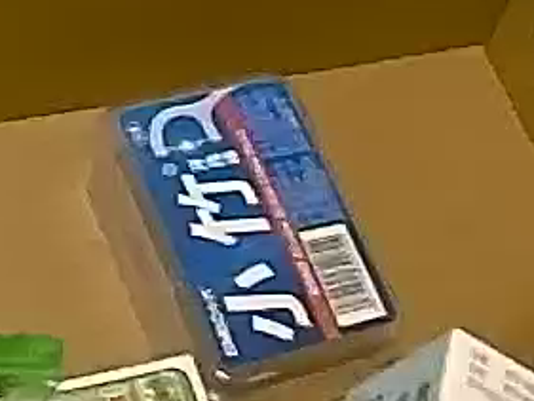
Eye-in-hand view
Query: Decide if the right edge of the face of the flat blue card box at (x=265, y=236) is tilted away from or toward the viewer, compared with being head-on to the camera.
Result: away
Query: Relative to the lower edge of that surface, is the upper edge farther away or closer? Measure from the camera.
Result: farther away
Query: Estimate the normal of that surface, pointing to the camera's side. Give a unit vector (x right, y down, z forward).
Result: x=0.26, y=-0.52, z=-0.81
